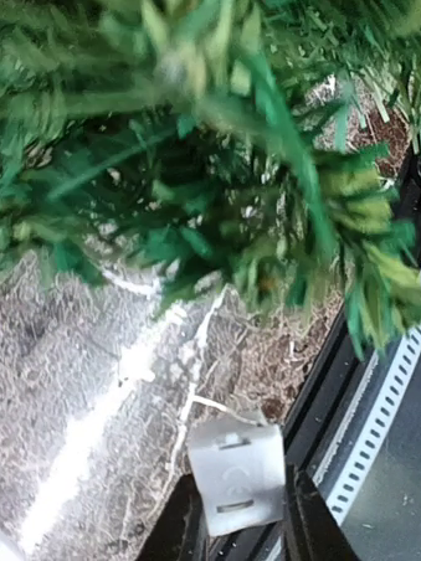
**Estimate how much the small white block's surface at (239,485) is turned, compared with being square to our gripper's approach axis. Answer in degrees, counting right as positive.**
9

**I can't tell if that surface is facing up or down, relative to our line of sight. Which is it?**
down

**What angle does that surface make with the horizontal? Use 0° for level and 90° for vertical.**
26°

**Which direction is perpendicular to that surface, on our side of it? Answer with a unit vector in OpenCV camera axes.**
[0.07, 0.10, -0.99]

